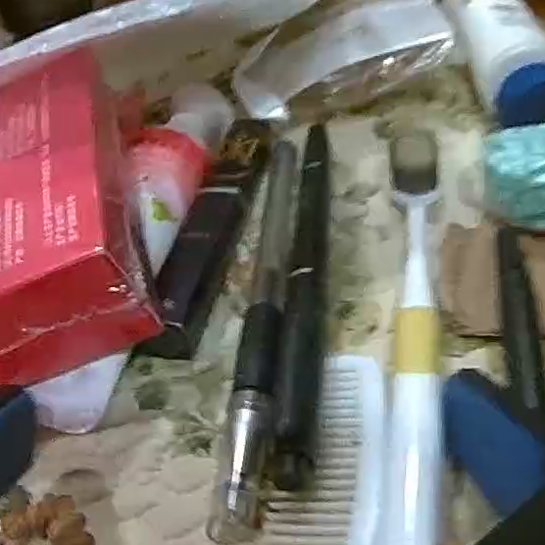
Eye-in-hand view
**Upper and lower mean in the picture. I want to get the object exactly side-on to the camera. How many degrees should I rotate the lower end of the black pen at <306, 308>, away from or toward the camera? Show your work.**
Ends: lower <289, 490>; upper <320, 124>
Axis, upper to lower (right, down, forward): [-0.09, 0.69, -0.72]
Result: turn it 47° away from the camera

